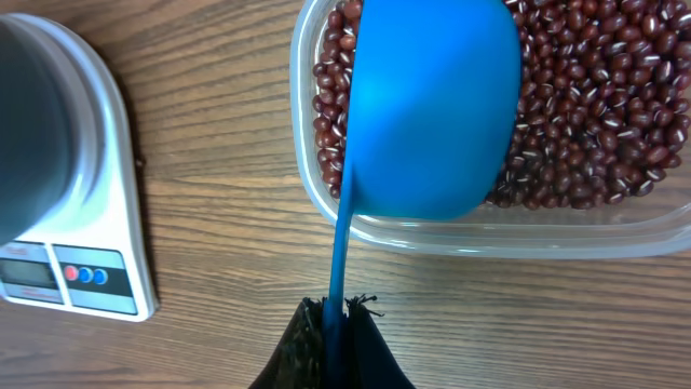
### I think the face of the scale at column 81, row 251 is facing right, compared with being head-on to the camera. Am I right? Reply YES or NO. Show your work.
Normal (right, down, forward): (-0.24, 0.28, -0.93)
Result: NO

